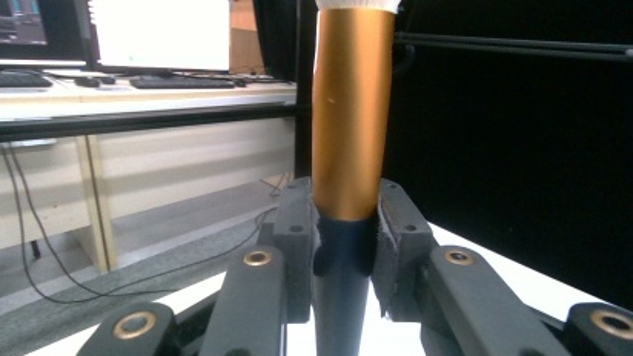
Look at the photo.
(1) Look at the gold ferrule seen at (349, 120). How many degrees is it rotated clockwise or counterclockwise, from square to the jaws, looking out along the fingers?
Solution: 3° clockwise
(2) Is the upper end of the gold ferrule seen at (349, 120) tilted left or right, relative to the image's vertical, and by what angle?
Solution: 5° right
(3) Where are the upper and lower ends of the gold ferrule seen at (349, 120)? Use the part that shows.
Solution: (358, 8) and (341, 219)
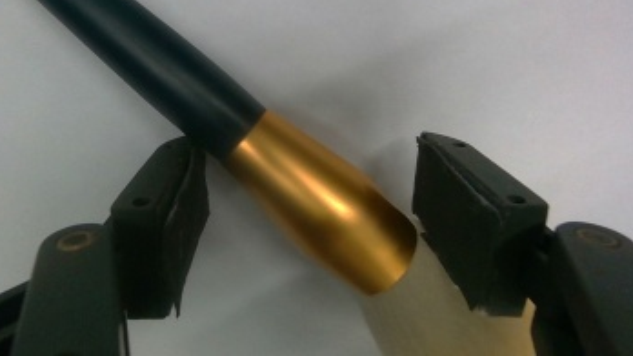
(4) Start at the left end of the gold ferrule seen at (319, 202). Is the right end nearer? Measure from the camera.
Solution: no
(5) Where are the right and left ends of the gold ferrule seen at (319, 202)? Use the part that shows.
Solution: (401, 276) and (245, 134)
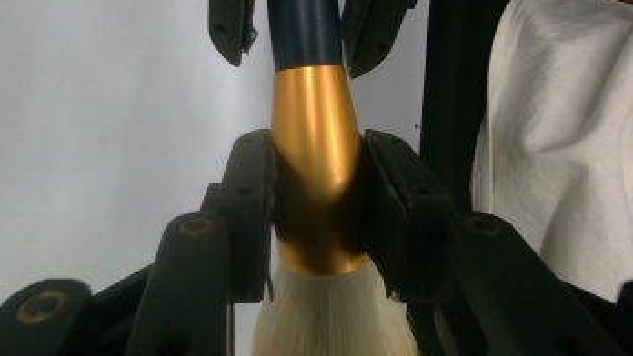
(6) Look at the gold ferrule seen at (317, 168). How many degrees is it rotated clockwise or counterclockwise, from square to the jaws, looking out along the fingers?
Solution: 3° counterclockwise
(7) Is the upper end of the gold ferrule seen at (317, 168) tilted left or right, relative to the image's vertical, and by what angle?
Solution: 3° left
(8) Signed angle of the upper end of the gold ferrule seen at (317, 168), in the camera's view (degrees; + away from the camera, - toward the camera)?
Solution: -2
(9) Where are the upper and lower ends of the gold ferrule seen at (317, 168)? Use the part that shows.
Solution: (312, 66) and (323, 273)
